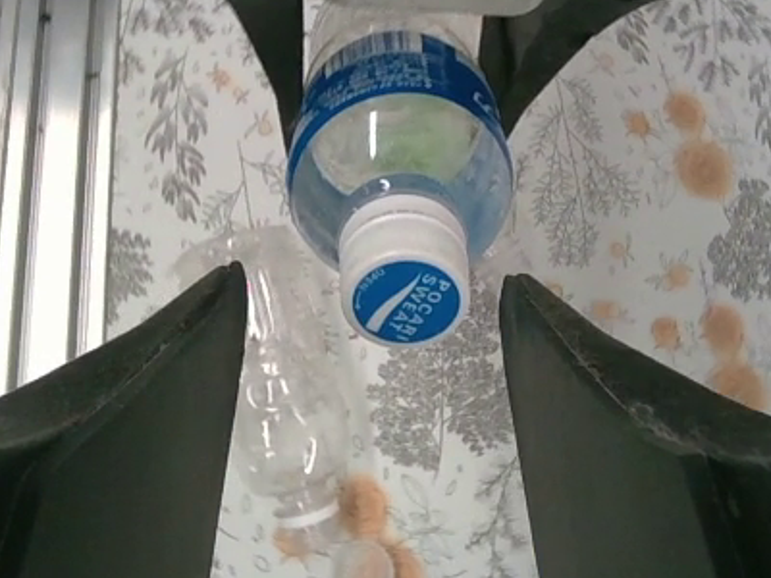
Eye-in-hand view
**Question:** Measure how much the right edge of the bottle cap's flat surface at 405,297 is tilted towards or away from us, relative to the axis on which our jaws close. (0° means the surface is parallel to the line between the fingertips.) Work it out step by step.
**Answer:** Normal (right, down, forward): x=0.01, y=0.63, z=-0.78
Line between the fingertips: x=1.00, y=0.00, z=0.00
Result: 1° away from us

